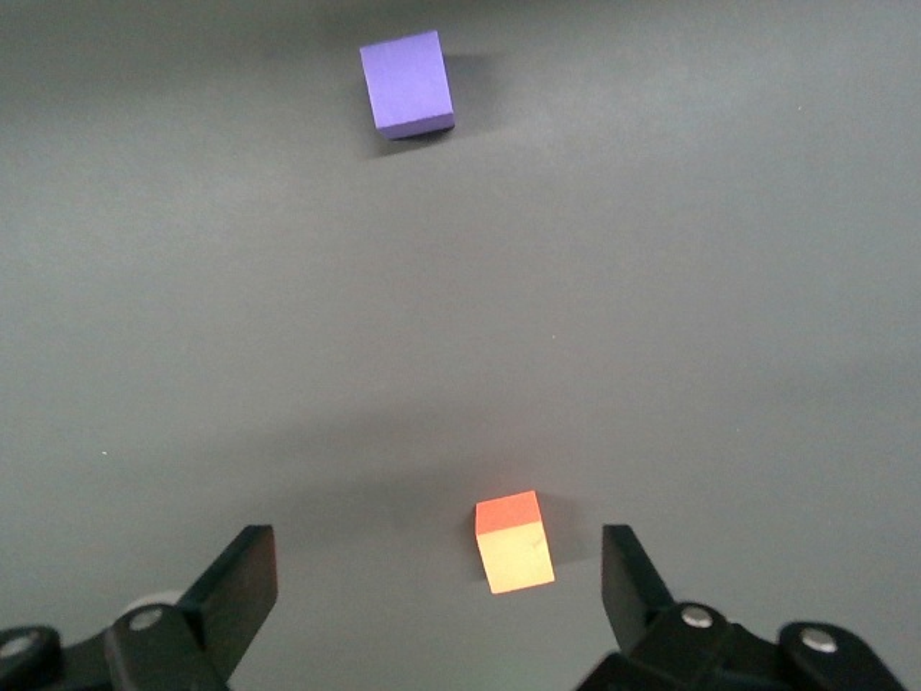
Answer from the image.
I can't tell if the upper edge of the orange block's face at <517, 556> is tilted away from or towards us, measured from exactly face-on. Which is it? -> Towards us.
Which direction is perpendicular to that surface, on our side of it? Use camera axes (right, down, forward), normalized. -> x=-0.03, y=0.15, z=-0.99
